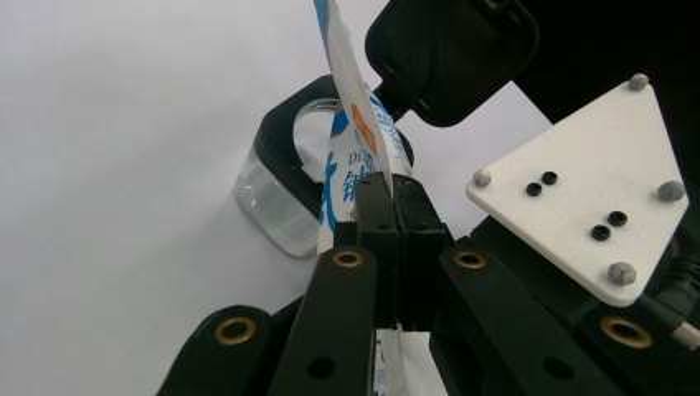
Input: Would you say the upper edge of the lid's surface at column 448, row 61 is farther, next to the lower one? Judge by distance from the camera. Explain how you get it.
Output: Normal (right, down, forward): (-0.45, 0.48, -0.76)
Result: No
